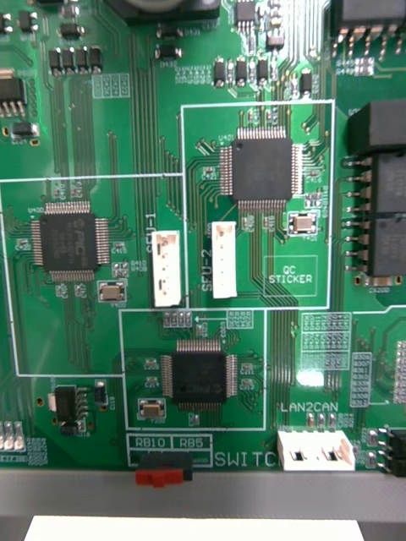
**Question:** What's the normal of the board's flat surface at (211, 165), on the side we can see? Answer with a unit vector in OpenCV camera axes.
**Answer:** (-0.03, 0.13, -0.99)

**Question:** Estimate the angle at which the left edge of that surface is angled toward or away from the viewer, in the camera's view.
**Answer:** 0 degrees

